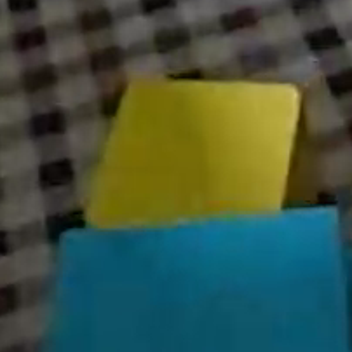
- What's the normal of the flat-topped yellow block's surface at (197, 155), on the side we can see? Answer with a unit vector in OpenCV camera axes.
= [-0.17, -0.63, -0.76]
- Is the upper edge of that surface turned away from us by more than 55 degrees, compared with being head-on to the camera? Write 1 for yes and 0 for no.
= 0
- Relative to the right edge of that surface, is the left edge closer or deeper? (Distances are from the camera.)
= Deeper
